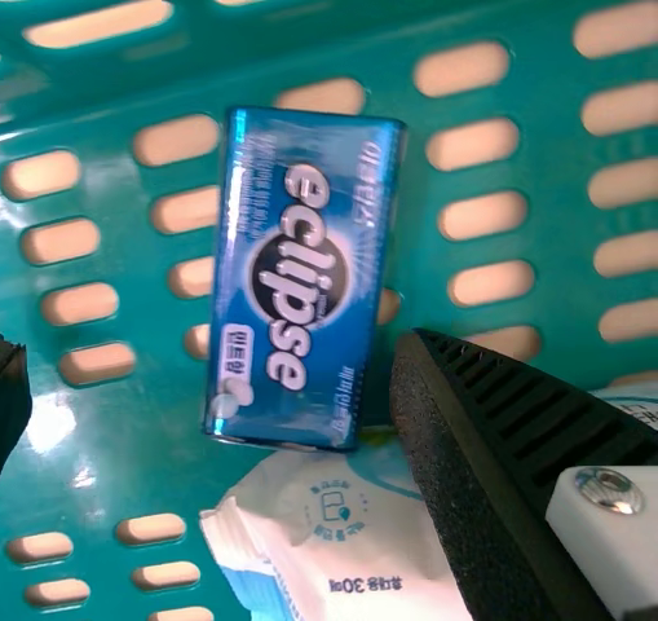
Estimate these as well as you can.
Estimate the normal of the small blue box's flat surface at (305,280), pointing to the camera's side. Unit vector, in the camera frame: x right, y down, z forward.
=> [0.06, 0.26, -0.96]
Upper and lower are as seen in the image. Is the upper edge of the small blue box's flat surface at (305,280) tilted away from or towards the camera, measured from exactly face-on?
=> towards
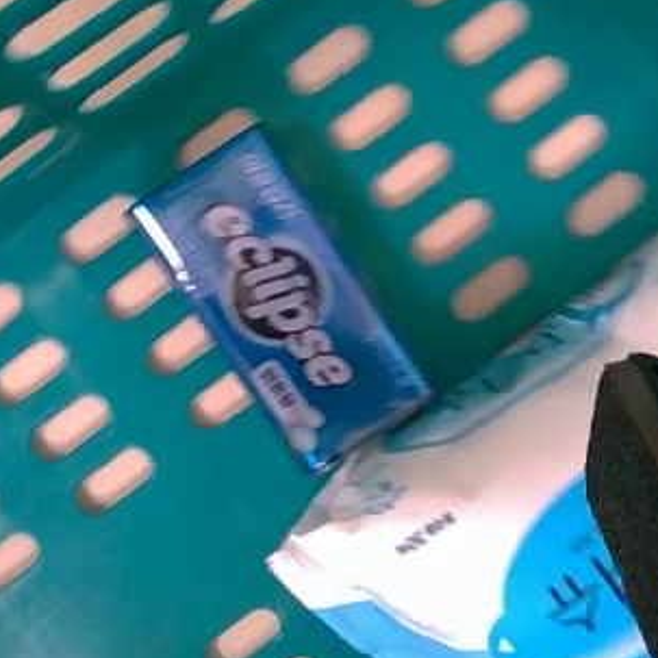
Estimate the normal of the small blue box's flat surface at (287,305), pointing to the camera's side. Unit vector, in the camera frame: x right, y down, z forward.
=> [0.04, 0.11, -0.99]
